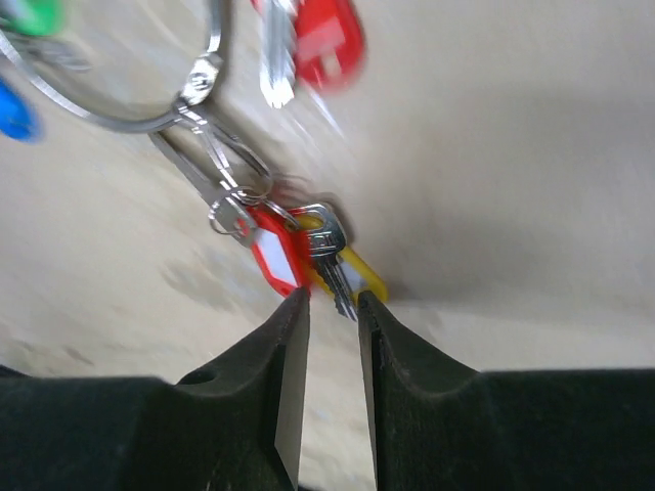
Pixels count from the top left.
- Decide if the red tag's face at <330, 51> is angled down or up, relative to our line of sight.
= down
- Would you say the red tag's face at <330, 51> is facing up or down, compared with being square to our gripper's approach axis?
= up
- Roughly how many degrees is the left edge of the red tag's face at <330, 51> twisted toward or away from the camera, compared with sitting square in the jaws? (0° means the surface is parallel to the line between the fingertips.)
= 22 degrees away
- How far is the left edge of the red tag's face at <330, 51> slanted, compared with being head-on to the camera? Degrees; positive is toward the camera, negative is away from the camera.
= -23
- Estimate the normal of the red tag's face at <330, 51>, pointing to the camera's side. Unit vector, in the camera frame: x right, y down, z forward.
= x=-0.38, y=0.63, z=-0.68
